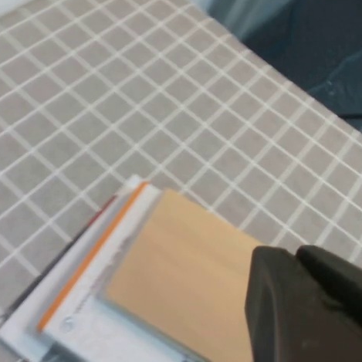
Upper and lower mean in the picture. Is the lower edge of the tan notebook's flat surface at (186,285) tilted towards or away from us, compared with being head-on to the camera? towards
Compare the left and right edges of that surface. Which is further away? right
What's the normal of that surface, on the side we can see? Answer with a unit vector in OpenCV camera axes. x=0.30, y=-0.51, z=-0.80
